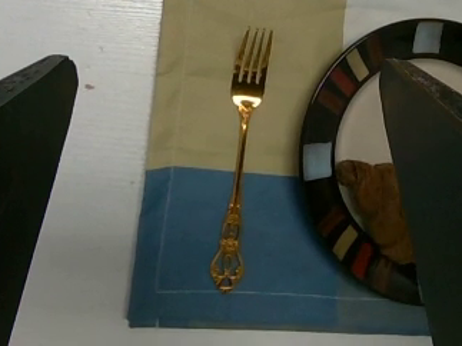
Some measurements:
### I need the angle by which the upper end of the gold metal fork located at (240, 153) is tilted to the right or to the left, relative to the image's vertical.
right by 7 degrees

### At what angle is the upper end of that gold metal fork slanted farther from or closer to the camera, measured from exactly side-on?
closer by 7 degrees

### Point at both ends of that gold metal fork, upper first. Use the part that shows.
(255, 28) and (224, 292)

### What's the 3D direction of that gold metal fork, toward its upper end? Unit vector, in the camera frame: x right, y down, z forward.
x=0.12, y=-0.98, z=-0.16

